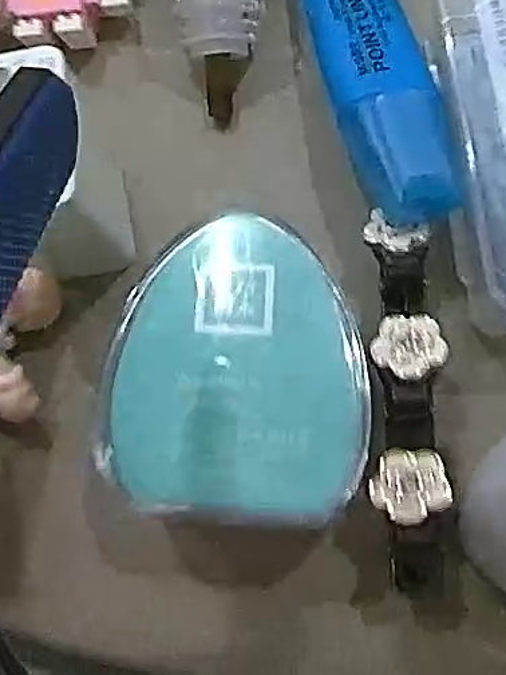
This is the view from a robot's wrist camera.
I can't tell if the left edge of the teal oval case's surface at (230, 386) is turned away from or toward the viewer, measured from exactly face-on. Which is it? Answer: away
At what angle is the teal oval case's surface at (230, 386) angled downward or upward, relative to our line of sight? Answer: 7 degrees up
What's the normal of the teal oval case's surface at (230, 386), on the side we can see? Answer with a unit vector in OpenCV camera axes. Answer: (-0.17, -0.18, -0.97)
